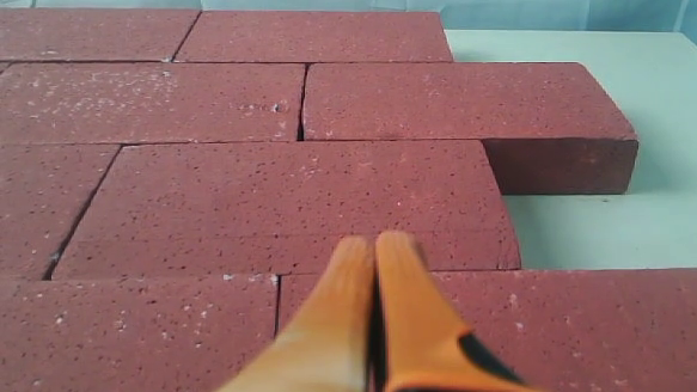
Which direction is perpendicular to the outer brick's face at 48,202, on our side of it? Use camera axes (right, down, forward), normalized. [0.00, -0.77, -0.64]
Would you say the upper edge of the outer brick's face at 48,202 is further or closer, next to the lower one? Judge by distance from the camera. further
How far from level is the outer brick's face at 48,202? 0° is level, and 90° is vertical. 0°
